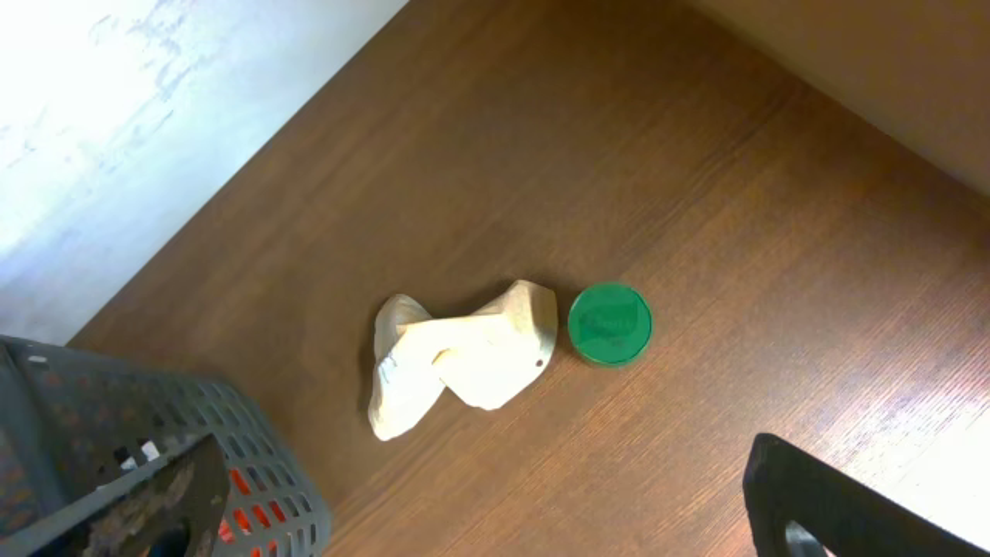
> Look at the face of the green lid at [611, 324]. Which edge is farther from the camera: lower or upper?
the upper edge
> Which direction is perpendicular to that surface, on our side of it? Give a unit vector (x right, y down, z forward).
[-0.20, -0.24, -0.95]
